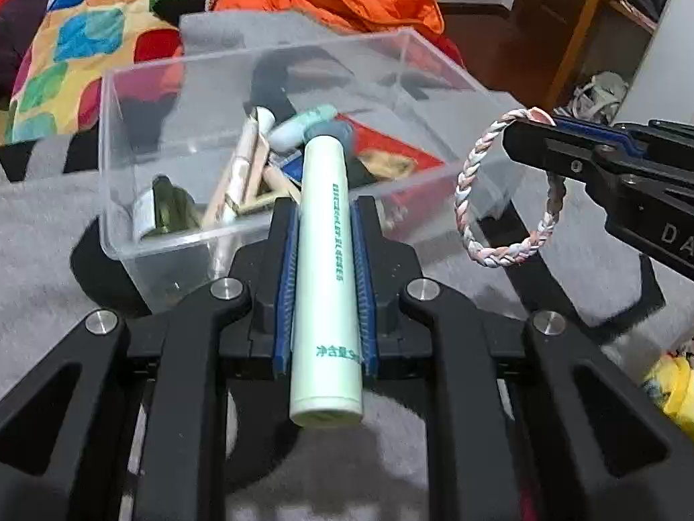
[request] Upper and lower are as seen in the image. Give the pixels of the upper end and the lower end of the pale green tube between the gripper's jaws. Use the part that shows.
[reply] (321, 136) and (329, 427)
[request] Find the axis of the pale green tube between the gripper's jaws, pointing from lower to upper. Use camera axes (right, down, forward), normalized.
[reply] [-0.06, -0.76, 0.64]
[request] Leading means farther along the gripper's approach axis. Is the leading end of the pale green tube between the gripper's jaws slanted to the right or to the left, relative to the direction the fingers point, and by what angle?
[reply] left by 1 degree
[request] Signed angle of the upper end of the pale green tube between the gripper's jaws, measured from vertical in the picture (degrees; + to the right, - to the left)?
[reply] -1
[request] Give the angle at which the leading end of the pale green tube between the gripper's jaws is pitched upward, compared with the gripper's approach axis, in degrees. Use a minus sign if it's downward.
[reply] 13
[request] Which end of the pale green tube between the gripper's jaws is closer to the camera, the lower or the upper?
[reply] lower
